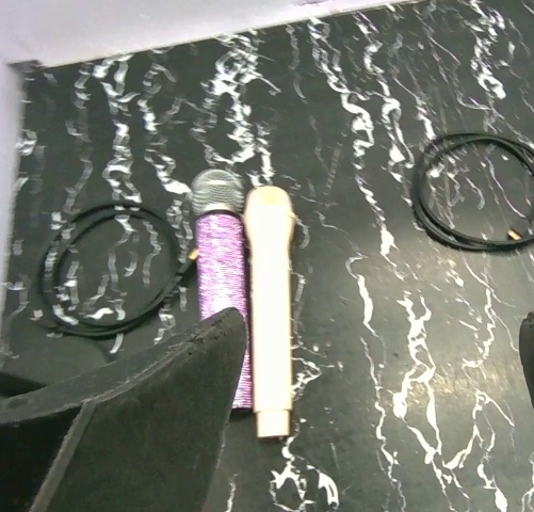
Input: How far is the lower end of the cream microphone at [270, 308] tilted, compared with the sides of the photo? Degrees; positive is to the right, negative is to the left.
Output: 1
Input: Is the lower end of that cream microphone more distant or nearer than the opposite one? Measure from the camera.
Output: nearer
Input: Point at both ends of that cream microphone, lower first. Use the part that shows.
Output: [274, 437] and [268, 186]
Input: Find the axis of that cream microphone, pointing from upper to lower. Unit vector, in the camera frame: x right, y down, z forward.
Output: x=0.01, y=0.92, z=-0.39
